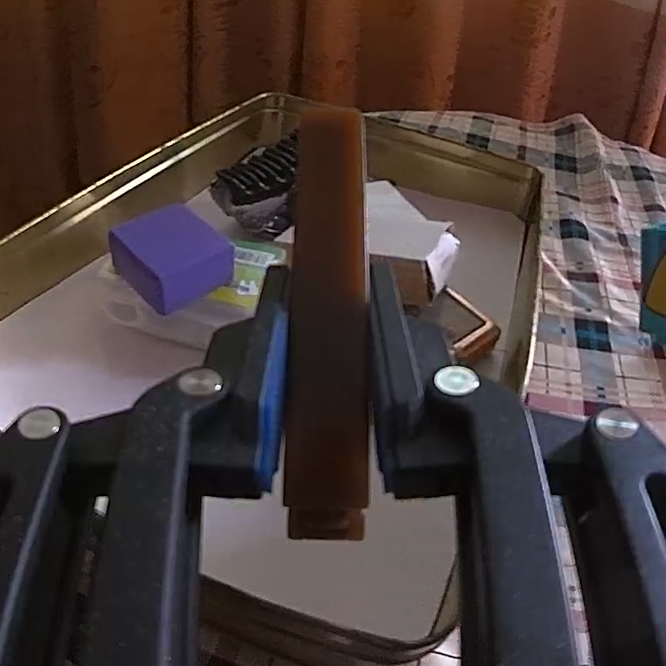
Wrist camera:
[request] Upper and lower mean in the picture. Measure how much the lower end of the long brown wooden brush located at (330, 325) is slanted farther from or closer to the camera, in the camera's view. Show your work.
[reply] Ends: lower (327, 540); upper (333, 106)
Axis, upper to lower (right, down, forward): (-0.01, 0.97, -0.24)
Result: 17 deg closer
